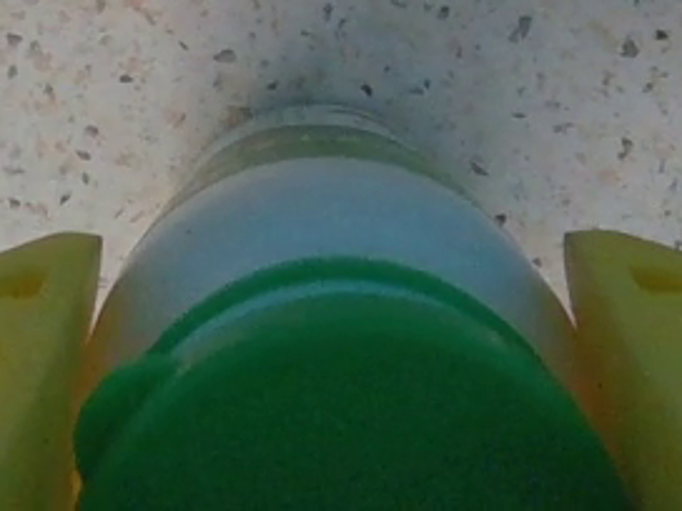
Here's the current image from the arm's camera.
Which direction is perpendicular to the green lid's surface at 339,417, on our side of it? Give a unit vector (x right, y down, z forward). [0.08, 0.18, -0.98]
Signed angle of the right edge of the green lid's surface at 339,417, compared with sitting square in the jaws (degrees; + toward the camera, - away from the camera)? -4
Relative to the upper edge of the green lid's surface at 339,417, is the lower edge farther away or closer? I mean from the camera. farther away
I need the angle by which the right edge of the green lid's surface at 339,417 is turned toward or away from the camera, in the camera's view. 5 degrees away
